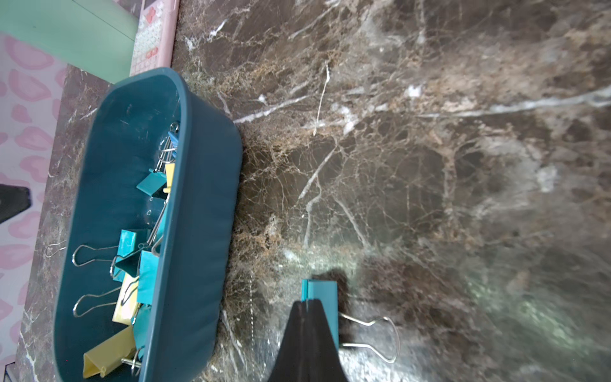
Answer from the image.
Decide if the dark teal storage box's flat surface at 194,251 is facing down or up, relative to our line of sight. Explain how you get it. Normal (right, down, forward): (0.94, 0.11, -0.31)
Result: down
